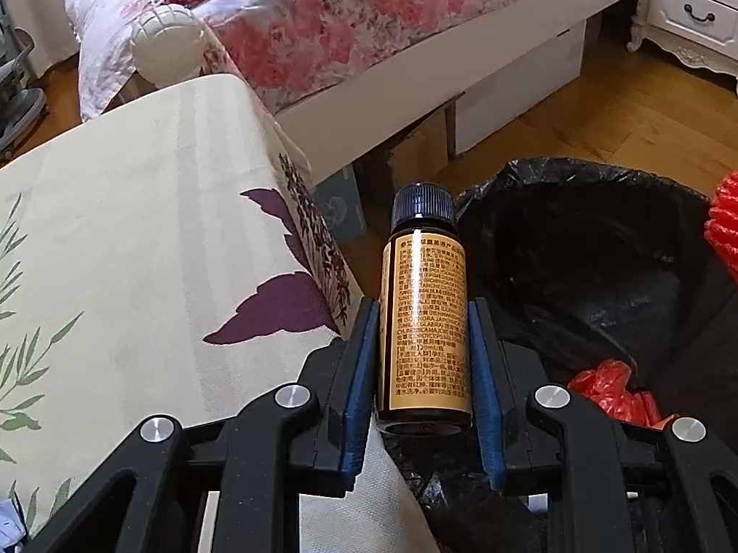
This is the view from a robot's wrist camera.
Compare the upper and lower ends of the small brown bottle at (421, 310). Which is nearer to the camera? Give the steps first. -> Ends: upper (421, 183); lower (421, 435)
Axis, lower to upper (right, down, forward): x=0.07, y=-0.86, z=0.50
Result: The lower end.
